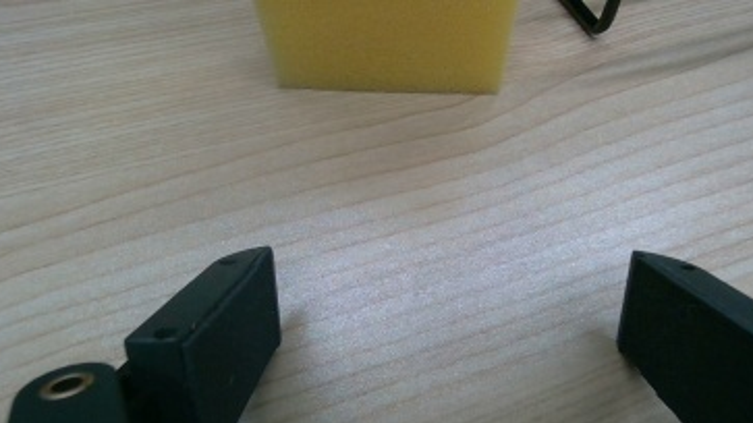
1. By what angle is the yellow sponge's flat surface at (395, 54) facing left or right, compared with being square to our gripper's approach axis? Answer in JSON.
{"direction": "left", "degrees": 3}
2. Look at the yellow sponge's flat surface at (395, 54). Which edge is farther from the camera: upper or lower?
Lower
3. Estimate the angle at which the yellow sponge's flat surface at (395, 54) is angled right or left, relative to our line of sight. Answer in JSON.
{"direction": "left", "degrees": 4}
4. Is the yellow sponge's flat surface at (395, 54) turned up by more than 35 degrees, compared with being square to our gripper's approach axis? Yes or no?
No
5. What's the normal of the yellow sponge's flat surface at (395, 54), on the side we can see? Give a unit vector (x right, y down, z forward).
[-0.07, 0.83, -0.56]
